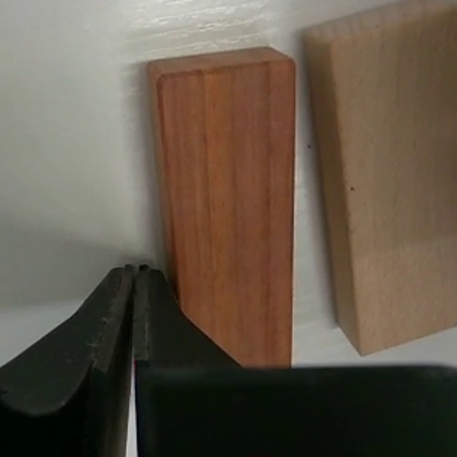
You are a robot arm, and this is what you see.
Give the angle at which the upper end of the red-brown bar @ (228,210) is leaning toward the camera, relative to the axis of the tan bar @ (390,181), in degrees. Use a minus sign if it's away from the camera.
0
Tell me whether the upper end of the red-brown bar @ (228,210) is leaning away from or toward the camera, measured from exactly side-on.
toward
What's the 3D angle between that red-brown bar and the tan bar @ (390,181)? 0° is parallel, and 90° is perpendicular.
6°
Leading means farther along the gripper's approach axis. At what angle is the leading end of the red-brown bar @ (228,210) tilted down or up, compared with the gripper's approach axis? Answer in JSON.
{"direction": "up", "degrees": 67}
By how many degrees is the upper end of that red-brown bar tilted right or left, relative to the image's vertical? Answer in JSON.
{"direction": "left", "degrees": 6}
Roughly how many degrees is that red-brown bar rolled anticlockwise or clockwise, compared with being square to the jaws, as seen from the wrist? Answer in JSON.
{"direction": "anticlockwise", "degrees": 8}
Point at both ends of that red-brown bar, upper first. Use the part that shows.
(213,53) and (243,368)
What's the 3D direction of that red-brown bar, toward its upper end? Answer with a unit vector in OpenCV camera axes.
x=-0.08, y=-0.86, z=-0.50
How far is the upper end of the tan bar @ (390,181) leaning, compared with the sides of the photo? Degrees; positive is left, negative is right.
4
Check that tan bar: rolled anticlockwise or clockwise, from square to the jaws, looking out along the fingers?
anticlockwise
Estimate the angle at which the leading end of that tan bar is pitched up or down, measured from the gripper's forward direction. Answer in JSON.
{"direction": "up", "degrees": 67}
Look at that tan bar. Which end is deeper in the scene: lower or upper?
lower
